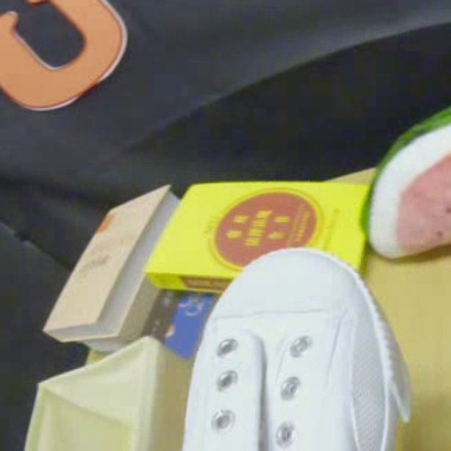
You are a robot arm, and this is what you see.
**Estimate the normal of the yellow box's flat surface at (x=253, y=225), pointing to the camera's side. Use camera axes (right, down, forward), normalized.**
(-0.35, -0.65, -0.68)

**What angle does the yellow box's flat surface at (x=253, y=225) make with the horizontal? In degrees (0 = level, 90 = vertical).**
19°

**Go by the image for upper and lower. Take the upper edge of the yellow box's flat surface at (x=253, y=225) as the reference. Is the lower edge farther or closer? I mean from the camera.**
closer

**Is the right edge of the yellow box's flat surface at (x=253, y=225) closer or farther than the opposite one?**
closer

